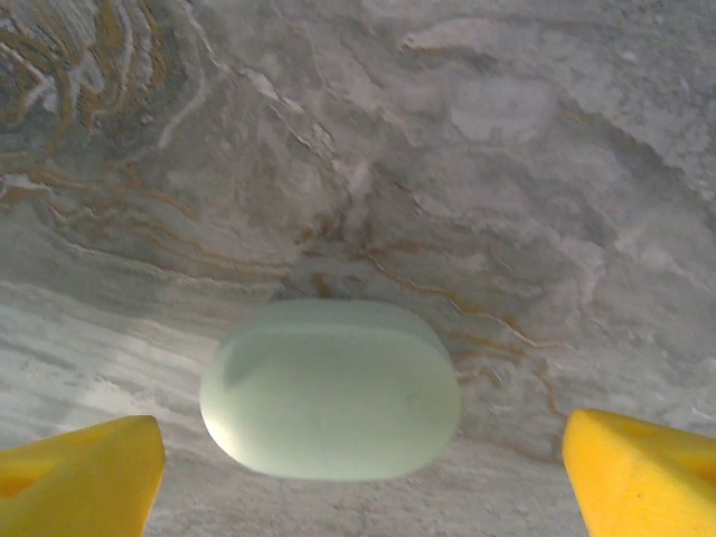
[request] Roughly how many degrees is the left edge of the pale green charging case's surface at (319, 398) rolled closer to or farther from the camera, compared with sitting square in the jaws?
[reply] farther by 1 deg
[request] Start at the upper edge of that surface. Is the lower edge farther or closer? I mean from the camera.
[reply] farther
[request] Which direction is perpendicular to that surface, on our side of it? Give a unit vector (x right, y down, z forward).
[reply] (-0.02, 0.10, -0.99)
